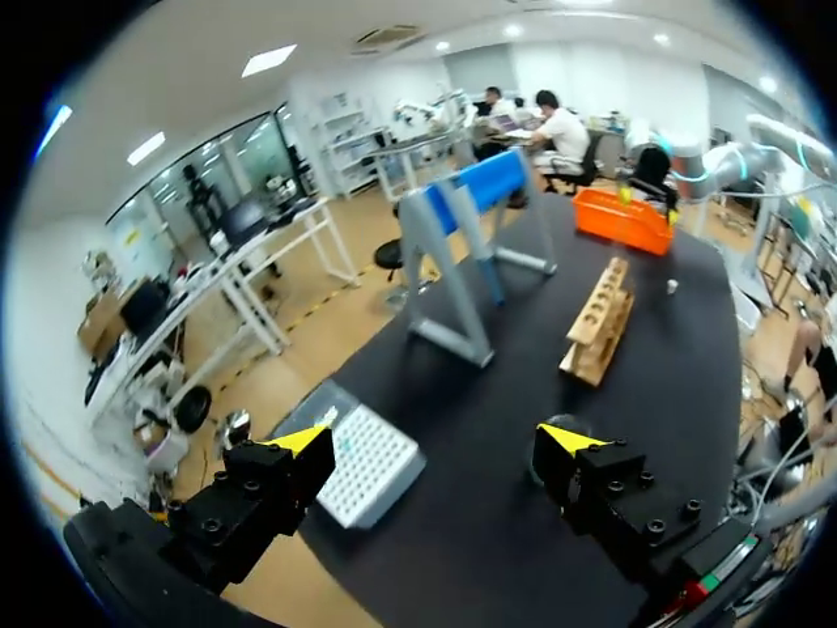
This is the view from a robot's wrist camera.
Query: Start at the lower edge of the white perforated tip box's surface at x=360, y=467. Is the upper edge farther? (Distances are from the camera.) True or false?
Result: true
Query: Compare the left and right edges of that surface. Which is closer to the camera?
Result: the right edge
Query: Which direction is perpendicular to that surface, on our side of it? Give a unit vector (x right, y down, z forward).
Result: x=-0.21, y=-0.74, z=-0.64
